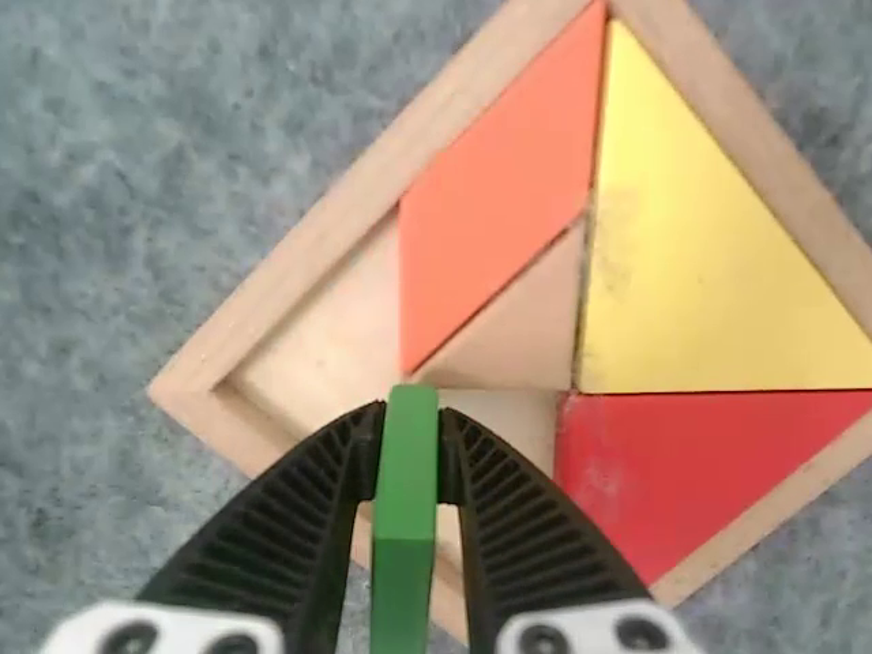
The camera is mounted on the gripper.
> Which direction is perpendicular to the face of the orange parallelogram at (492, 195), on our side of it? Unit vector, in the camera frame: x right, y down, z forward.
[-0.01, 0.29, -0.96]
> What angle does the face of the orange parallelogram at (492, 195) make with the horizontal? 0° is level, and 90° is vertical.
2°
